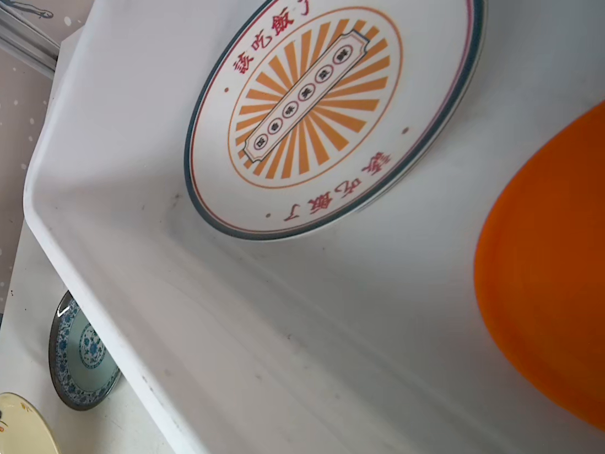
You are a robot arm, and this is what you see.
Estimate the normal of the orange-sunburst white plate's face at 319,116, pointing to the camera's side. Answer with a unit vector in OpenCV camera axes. x=-0.41, y=-0.29, z=-0.86
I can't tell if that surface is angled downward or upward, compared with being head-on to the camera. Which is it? up
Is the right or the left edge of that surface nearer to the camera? right
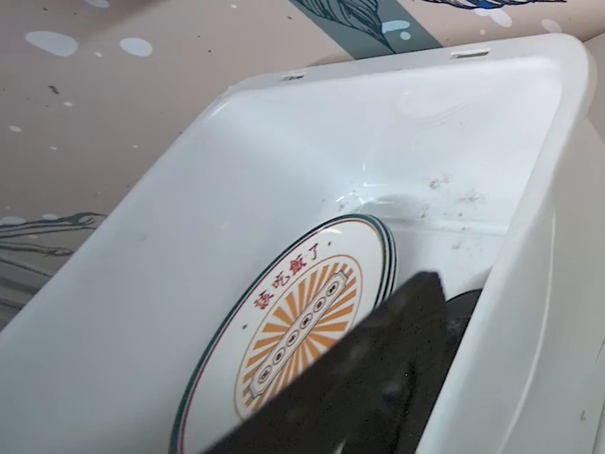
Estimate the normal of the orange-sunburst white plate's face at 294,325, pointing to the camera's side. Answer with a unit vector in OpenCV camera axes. x=-0.74, y=-0.46, z=-0.48
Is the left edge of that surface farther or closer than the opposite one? farther
